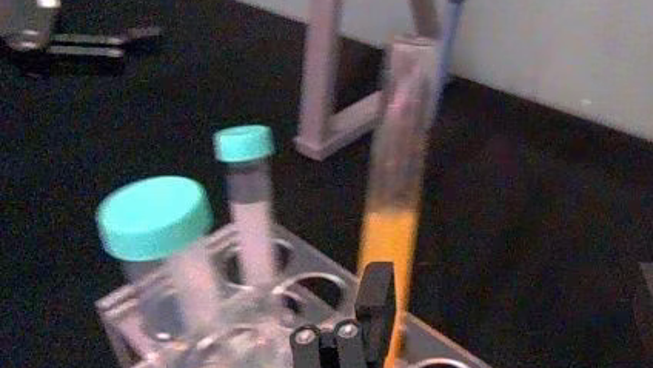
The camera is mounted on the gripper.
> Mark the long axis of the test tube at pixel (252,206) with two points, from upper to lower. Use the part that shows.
(241,126) and (263,288)
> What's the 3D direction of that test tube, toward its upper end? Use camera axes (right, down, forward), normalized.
[-0.11, -0.93, -0.34]
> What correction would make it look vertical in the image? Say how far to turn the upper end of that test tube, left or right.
turn it 8° right
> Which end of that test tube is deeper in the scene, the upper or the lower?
lower
